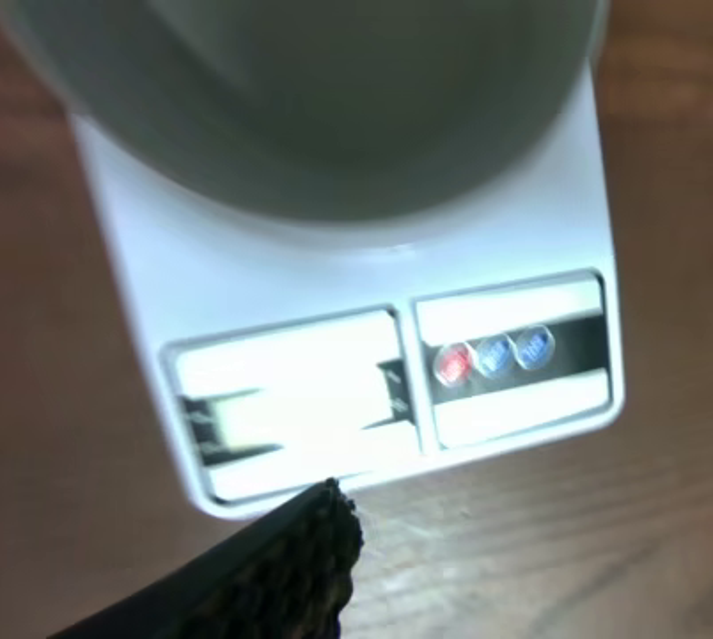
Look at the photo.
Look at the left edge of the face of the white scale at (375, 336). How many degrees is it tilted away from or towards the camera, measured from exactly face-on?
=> towards by 2°
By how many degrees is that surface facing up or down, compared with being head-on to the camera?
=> down by 14°
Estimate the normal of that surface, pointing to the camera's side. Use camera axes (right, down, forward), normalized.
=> x=0.00, y=0.21, z=-0.98
